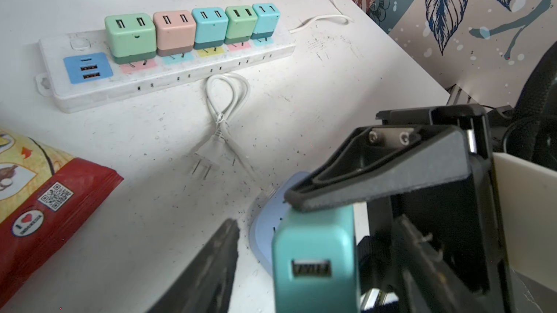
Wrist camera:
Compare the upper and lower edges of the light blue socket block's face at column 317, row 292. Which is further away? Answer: The lower edge
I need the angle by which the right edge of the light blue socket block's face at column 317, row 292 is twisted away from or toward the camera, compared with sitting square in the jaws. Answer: Toward the camera by 6°
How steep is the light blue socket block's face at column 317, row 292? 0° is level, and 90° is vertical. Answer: 47°
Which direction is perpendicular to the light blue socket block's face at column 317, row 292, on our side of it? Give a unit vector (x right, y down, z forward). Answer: x=-0.23, y=0.21, z=-0.95
